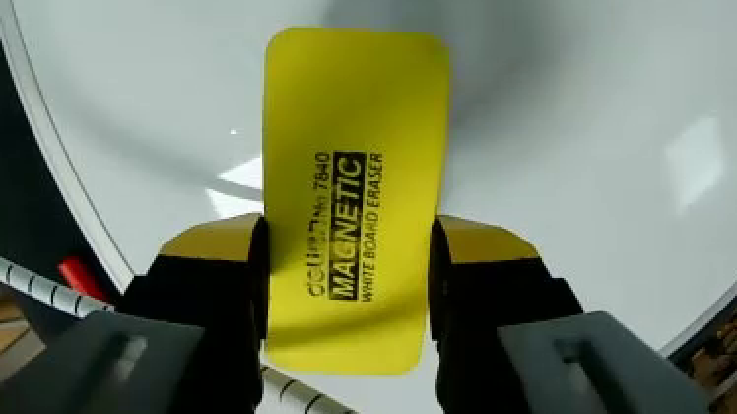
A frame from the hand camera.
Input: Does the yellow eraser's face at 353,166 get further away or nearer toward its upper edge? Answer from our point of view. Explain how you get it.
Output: Normal (right, down, forward): (0.02, 0.28, -0.96)
Result: nearer
